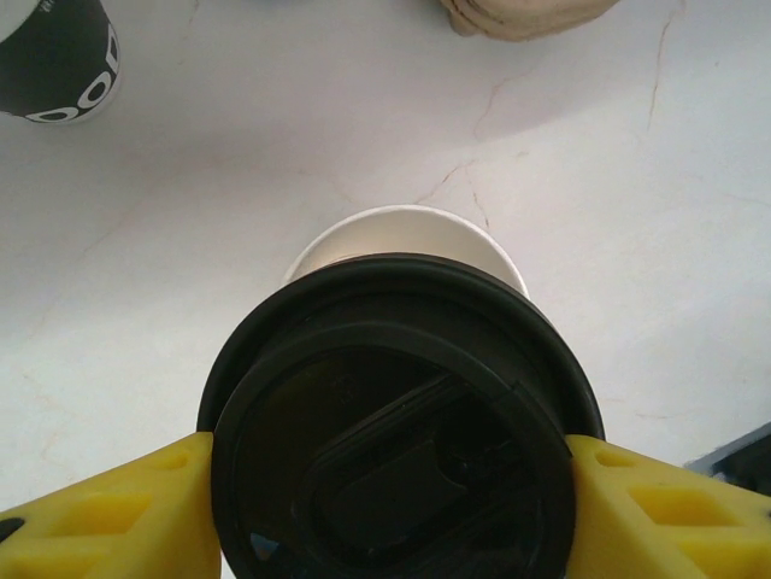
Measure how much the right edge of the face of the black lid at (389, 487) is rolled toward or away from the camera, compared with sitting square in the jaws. 6 deg toward
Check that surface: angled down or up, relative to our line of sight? down
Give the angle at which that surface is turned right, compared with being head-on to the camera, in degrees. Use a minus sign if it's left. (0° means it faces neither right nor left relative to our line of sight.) -7
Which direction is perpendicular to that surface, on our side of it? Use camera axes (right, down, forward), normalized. [-0.11, 0.11, -0.99]
